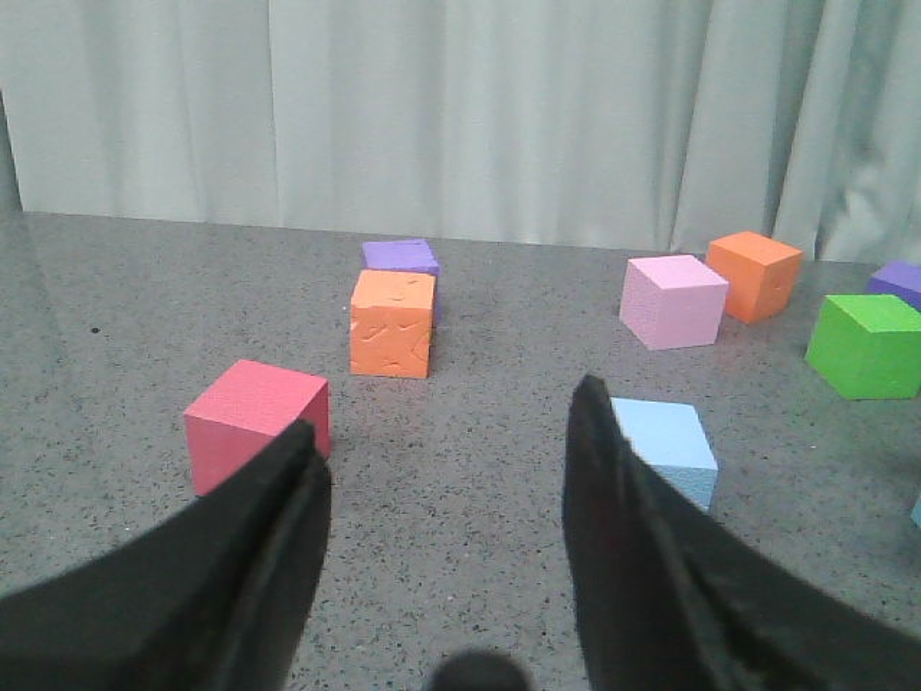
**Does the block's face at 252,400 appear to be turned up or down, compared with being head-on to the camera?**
up

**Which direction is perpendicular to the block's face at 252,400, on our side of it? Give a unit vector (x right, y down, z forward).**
(0.07, -0.85, -0.53)

